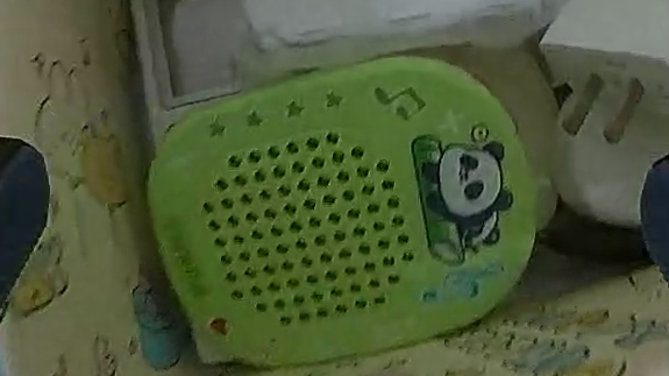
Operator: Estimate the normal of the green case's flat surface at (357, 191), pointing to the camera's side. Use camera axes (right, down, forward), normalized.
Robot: x=-0.06, y=0.26, z=-0.96
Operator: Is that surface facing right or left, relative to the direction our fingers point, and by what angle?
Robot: 4 degrees left
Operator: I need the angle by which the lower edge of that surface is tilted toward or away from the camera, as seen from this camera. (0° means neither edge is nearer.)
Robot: 15 degrees away from the camera
